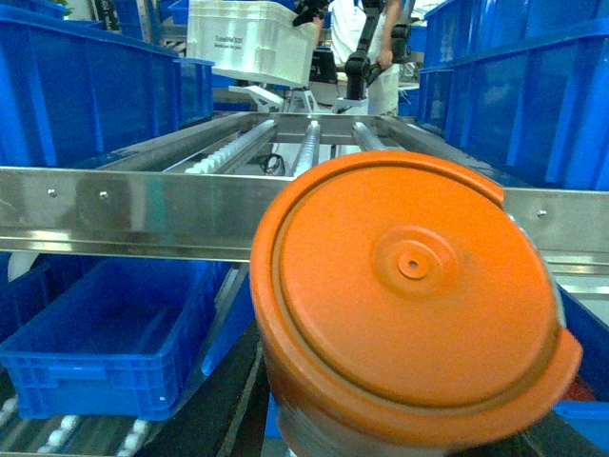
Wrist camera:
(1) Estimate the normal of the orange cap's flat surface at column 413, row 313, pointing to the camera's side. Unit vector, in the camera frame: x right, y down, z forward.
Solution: x=0.02, y=-0.18, z=-0.98
